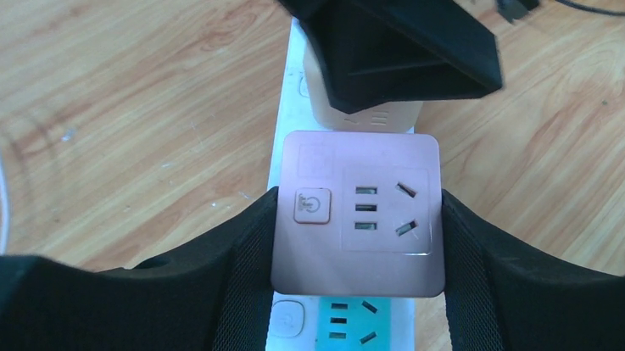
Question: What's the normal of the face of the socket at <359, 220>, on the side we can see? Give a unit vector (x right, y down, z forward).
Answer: x=-0.10, y=-0.23, z=-0.97

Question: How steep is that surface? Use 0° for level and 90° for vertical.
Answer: 5°

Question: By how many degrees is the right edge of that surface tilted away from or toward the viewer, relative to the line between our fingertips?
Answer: 2° away from the viewer

